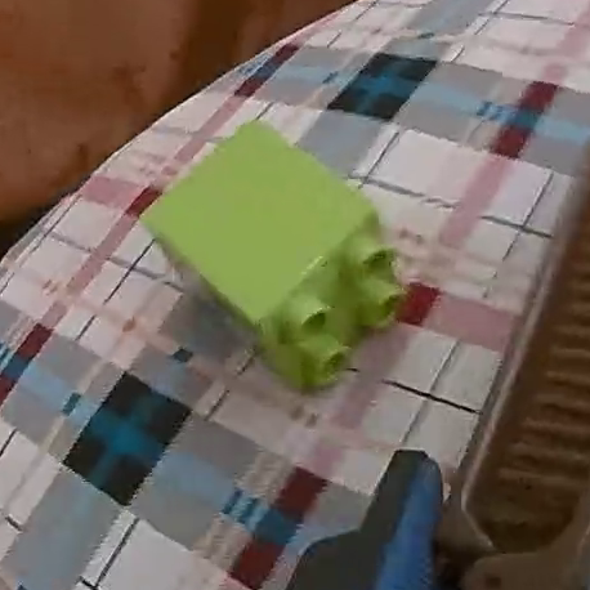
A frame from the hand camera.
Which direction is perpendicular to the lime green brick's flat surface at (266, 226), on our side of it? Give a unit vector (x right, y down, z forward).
(-0.31, -0.50, -0.81)
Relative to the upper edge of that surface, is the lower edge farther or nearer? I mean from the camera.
Nearer.
